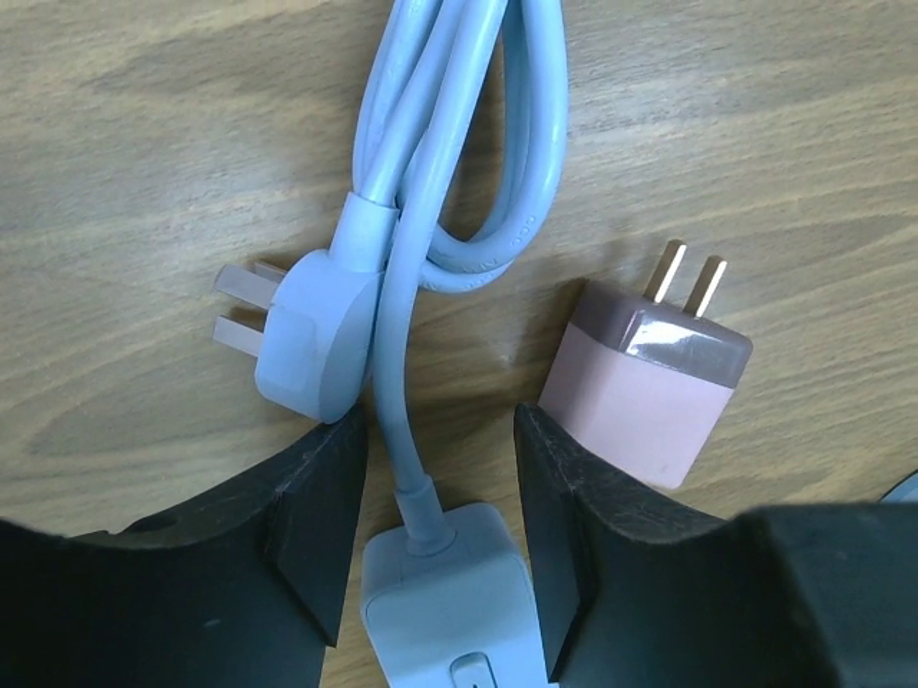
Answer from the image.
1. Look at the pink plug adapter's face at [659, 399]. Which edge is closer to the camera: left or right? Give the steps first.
Normal (right, down, forward): (0.15, 0.27, -0.95)
Result: The left edge
